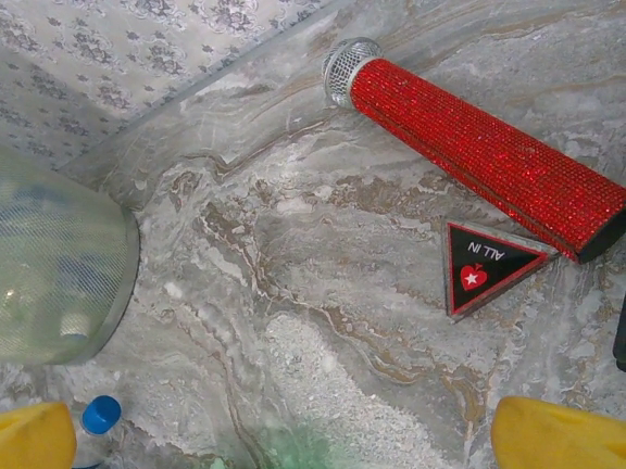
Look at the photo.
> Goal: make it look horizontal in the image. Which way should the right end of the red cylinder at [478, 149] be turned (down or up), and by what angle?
Turn it 33 degrees up.
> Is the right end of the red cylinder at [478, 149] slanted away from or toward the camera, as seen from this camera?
Toward.
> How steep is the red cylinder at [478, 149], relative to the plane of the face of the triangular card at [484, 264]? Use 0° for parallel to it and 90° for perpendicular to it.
2 degrees.
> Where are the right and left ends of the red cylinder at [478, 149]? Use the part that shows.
[617, 239] and [357, 71]
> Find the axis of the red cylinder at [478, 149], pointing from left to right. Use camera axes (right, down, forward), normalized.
x=0.52, y=0.61, z=-0.61
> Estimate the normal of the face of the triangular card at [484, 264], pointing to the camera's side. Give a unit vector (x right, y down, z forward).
x=-0.58, y=-0.32, z=-0.75
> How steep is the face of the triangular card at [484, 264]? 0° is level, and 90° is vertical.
1 degree.
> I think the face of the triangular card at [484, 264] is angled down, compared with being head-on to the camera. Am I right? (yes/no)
No.
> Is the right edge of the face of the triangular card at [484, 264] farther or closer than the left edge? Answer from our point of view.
Closer.
